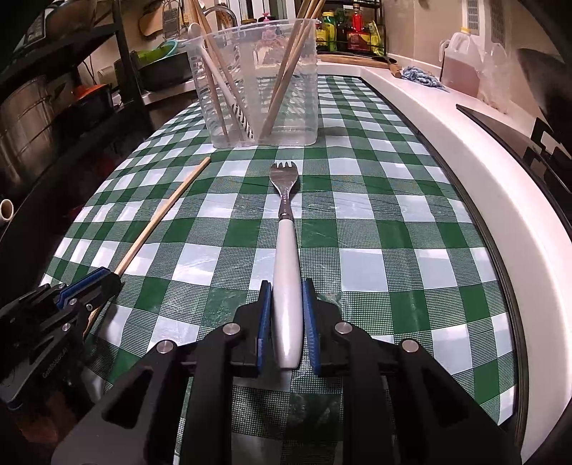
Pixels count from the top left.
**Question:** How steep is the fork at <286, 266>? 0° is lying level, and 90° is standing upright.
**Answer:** 3°.

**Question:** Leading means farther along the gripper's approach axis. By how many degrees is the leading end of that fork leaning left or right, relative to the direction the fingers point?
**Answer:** Left by 2°.

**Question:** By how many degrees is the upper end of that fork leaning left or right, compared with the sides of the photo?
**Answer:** Left by 2°.

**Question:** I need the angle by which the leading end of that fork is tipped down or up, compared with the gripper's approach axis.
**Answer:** Up by 32°.

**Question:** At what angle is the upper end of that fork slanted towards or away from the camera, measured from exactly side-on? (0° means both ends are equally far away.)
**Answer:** Away from the camera by 45°.

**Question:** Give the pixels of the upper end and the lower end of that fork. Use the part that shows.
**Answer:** <283, 162> and <289, 369>

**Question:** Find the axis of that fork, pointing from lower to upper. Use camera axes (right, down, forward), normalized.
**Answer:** x=-0.03, y=-0.73, z=0.69

